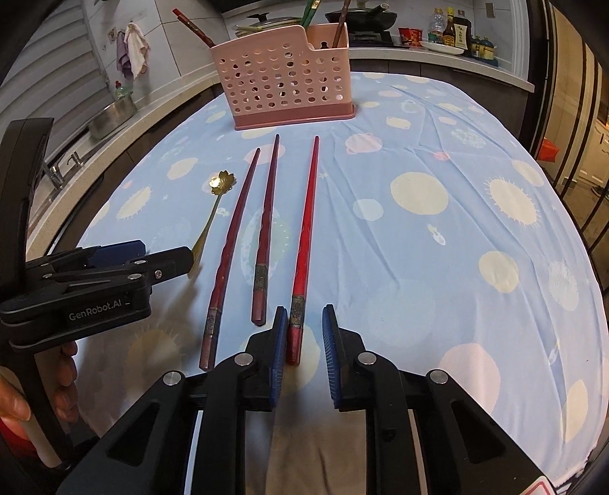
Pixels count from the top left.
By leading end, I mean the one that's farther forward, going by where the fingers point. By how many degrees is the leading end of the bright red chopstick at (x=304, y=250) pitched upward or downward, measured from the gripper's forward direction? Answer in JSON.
{"direction": "up", "degrees": 40}

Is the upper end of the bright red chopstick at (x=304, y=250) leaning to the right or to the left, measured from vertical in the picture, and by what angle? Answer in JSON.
{"direction": "right", "degrees": 6}

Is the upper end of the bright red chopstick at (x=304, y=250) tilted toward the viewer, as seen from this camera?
No

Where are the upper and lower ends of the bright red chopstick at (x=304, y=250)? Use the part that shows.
(x=317, y=136) and (x=292, y=365)

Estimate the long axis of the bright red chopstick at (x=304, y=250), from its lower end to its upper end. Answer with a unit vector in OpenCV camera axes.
x=0.09, y=-0.79, z=0.61

